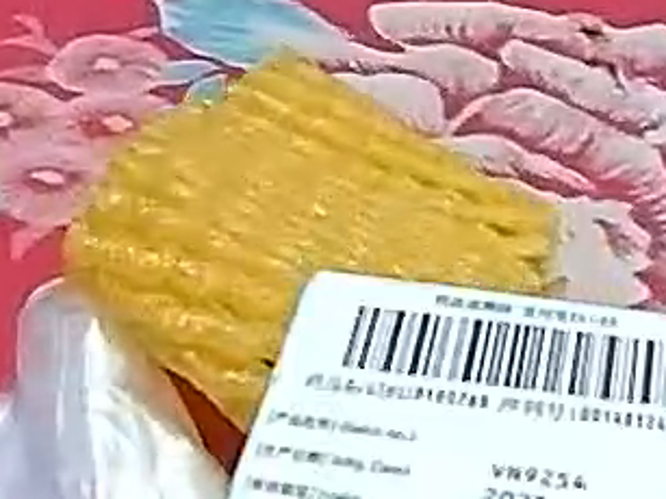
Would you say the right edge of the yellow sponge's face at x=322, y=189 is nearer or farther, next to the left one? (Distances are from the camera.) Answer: farther
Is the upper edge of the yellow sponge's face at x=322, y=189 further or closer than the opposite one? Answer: further
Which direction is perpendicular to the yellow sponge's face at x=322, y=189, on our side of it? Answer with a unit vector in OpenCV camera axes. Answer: x=0.32, y=-0.75, z=-0.58
